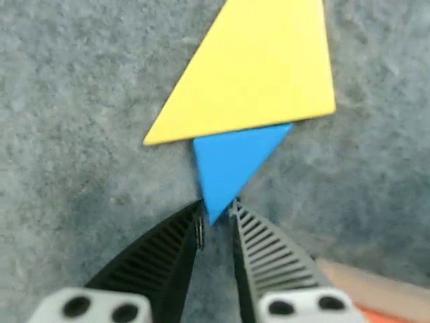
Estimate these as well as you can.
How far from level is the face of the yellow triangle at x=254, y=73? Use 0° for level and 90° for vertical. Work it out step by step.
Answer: Normal (right, down, forward): x=-0.21, y=0.19, z=-0.96
Up: x=-0.23, y=0.23, z=-0.95
Result: 3°
